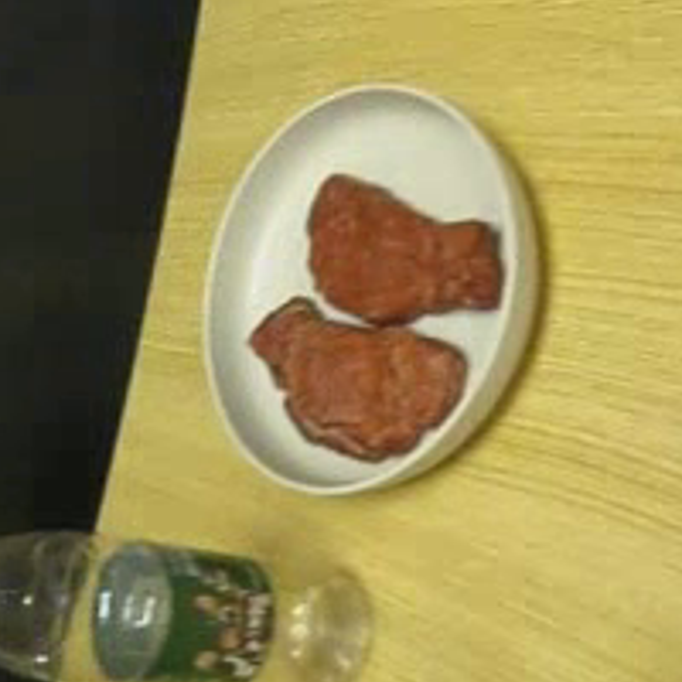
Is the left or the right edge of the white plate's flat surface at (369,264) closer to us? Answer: Right
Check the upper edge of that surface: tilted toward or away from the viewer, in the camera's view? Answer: Away
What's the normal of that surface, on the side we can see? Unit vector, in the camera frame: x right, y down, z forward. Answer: [-0.73, -0.18, -0.66]
